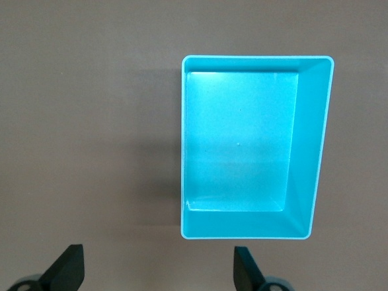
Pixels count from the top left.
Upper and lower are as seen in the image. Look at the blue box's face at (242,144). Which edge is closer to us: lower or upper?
The upper edge.
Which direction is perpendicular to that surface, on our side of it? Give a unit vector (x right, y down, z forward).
(0.04, 0.18, -0.98)
